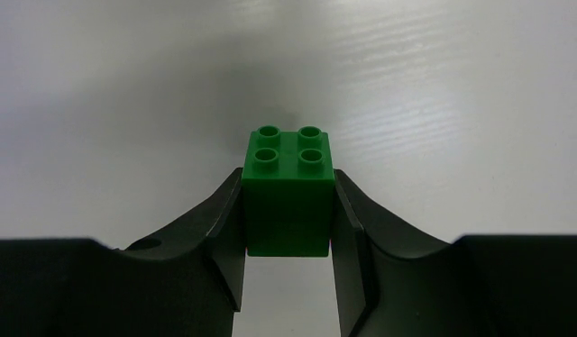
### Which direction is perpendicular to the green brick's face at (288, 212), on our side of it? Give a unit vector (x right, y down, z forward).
x=-0.02, y=0.55, z=-0.83

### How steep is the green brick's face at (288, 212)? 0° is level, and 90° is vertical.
5°.

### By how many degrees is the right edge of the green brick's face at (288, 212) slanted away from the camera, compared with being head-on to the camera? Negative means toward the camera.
-1

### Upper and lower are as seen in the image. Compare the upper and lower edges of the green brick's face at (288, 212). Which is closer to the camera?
The upper edge.

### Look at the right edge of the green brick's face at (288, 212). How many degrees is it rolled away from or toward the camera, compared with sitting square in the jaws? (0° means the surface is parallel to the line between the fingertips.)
1° toward the camera.

